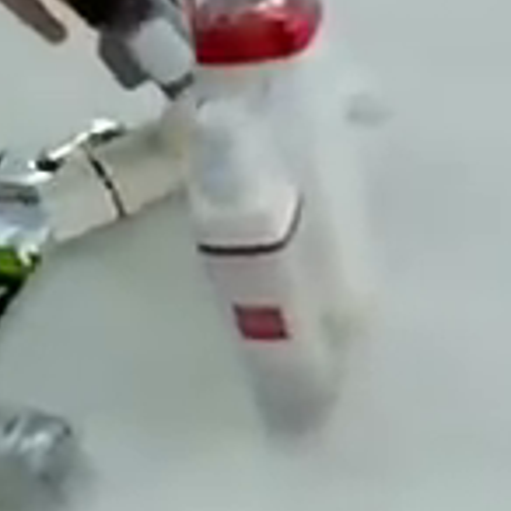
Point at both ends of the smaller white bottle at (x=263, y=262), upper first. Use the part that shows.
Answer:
(x=217, y=99) and (x=308, y=424)
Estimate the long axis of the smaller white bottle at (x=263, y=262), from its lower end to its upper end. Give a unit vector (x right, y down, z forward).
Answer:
(-0.23, -0.79, -0.57)
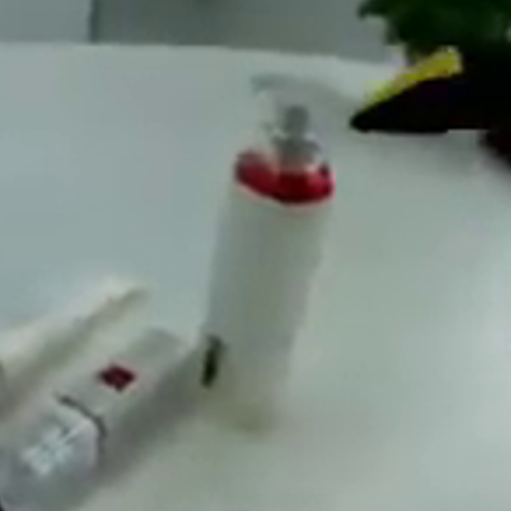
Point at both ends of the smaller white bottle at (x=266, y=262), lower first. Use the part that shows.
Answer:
(x=235, y=423) and (x=295, y=102)
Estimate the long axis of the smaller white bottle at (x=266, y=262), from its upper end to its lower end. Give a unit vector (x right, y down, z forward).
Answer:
(-0.17, 0.93, 0.32)
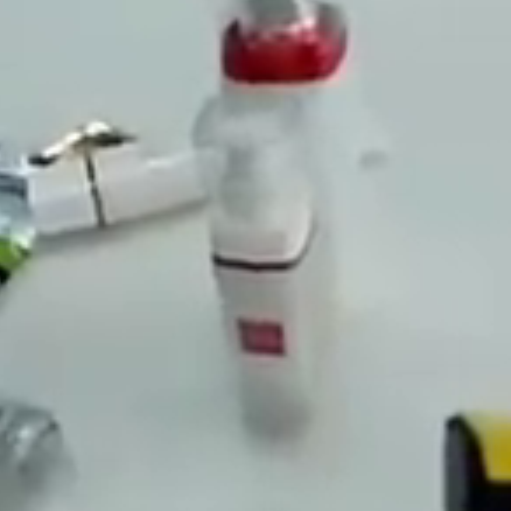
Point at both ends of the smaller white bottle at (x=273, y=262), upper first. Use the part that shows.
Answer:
(x=249, y=88) and (x=288, y=435)
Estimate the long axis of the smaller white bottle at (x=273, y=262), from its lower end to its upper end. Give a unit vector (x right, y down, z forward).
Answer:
(-0.12, -0.84, -0.53)
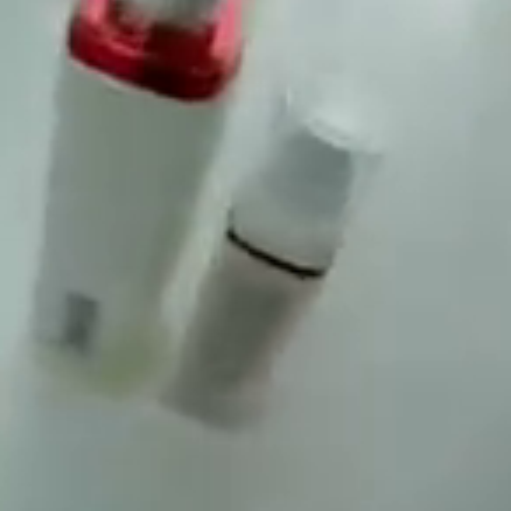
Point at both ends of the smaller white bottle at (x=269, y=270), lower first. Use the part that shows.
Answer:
(x=200, y=421) and (x=327, y=115)
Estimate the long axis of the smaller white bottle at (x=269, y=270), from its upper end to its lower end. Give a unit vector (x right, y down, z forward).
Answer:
(-0.28, 0.68, 0.68)
